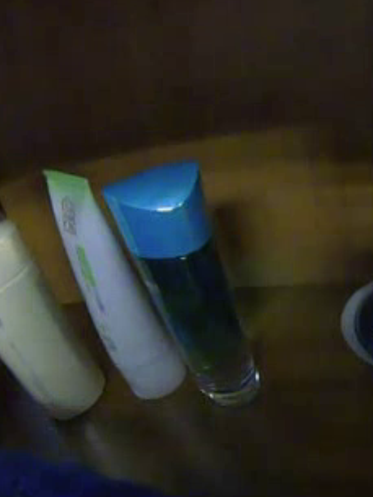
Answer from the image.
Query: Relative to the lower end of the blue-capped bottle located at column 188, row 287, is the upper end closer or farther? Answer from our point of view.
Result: Closer
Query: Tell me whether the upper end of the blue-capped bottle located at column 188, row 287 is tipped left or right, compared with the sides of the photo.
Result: Left
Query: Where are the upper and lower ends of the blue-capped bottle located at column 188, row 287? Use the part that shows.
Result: column 146, row 170 and column 241, row 403
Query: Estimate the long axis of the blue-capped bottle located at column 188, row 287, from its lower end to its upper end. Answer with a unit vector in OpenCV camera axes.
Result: (-0.29, -0.82, -0.50)
